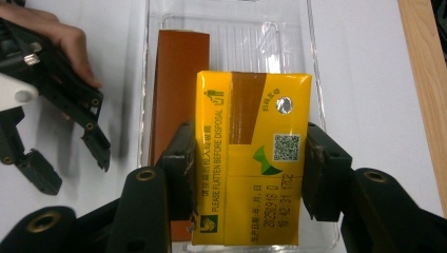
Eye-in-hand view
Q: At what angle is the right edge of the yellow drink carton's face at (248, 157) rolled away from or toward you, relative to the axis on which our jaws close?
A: 0°
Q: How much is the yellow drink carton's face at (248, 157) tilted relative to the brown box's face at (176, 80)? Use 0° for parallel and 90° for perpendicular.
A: 23°
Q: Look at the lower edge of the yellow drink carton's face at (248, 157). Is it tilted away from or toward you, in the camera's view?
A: away
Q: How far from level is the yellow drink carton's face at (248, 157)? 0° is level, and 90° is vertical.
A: 22°
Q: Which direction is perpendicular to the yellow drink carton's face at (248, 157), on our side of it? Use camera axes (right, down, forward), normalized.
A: (0.01, 0.15, -0.99)
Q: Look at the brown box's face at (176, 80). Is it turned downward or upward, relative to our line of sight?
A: up
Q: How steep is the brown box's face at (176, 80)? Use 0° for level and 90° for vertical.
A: 1°
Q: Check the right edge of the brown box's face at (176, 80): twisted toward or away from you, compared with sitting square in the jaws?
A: away
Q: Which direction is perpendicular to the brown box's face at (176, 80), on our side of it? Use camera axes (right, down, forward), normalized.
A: (0.16, -0.22, -0.96)
